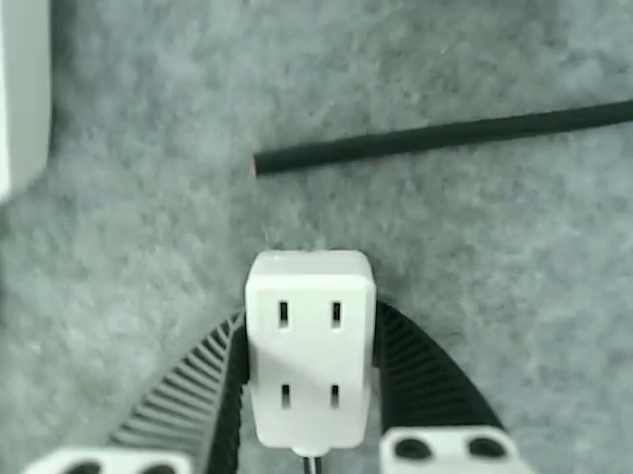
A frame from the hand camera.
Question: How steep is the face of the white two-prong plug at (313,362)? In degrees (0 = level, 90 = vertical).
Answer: 5 deg

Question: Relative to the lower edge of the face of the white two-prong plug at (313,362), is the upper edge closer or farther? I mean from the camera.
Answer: closer

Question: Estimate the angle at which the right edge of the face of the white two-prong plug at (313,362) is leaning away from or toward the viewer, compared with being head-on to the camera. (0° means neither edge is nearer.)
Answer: toward by 1 deg

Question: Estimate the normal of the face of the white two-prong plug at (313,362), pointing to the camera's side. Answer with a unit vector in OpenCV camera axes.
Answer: [-0.01, 0.30, -0.95]

